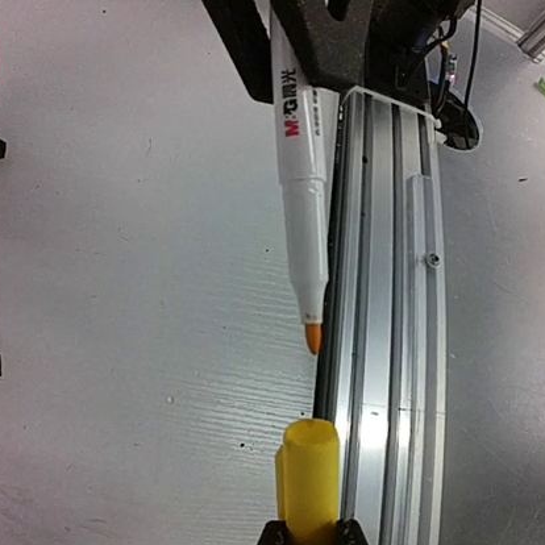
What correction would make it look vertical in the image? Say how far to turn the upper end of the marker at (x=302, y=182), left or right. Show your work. Ends: upper (x=286, y=10); lower (x=317, y=353)
Result: Turn it right by 5°.
